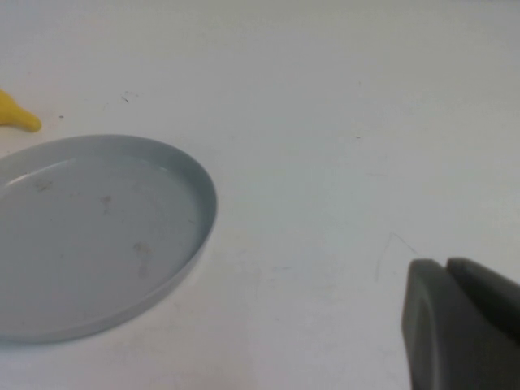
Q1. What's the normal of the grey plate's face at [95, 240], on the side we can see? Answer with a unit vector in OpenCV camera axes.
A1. [0.00, -0.77, -0.63]

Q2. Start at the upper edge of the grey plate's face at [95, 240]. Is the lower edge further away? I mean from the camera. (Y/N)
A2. N

